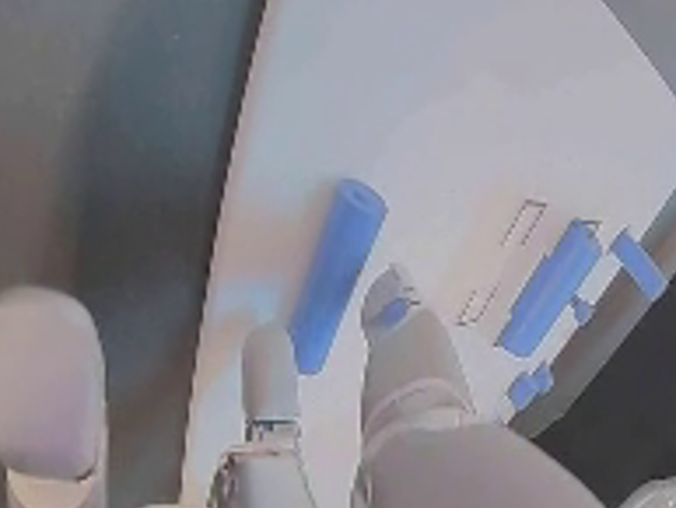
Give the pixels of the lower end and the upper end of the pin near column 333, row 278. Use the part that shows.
column 301, row 370 and column 366, row 186
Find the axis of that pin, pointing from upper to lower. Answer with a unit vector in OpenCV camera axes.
[-0.35, 0.80, 0.48]
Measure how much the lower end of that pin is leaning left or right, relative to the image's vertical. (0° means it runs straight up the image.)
Left by 19 degrees.
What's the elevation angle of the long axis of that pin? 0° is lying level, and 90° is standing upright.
2 degrees.
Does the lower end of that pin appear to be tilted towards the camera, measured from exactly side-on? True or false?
False.
